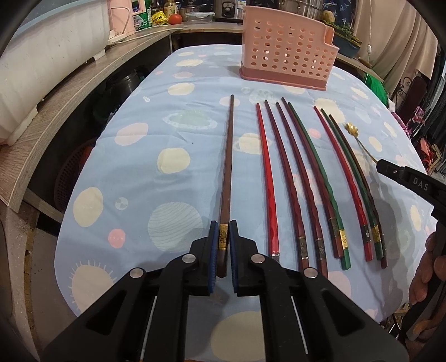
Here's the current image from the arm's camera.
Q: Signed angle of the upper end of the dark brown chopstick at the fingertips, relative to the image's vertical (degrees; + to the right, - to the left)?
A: 4
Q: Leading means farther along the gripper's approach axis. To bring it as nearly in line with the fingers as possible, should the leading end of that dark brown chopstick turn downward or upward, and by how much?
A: Turn it 39 degrees downward
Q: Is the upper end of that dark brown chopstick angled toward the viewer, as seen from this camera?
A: No
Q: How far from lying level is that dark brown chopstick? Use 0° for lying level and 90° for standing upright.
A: 5 degrees
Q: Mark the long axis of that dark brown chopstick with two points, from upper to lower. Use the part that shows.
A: x=232, y=94 and x=220, y=277
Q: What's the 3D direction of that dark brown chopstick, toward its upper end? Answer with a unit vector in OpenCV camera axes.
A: x=0.06, y=-0.81, z=0.58
